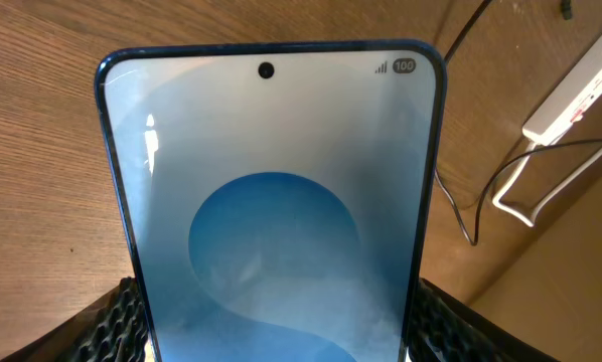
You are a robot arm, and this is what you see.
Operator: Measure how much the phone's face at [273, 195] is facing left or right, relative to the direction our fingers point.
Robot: left by 1°
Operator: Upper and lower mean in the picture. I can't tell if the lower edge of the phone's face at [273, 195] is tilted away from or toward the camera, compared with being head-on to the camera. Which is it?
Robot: away
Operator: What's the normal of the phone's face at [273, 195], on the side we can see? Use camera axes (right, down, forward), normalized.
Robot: (0.03, 0.35, -0.93)
